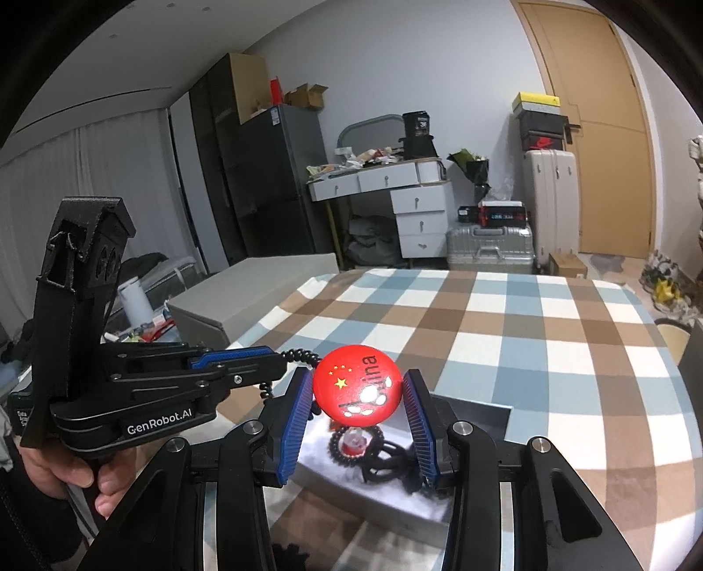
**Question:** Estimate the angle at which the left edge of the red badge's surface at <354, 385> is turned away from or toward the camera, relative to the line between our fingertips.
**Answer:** toward the camera by 4 deg

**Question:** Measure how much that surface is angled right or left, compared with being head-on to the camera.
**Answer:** right by 3 deg

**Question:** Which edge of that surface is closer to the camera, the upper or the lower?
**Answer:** the lower edge

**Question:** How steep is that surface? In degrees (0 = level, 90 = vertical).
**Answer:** 30 deg

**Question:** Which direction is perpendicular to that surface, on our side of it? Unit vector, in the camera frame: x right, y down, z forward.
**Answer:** x=0.05, y=-0.67, z=-0.74

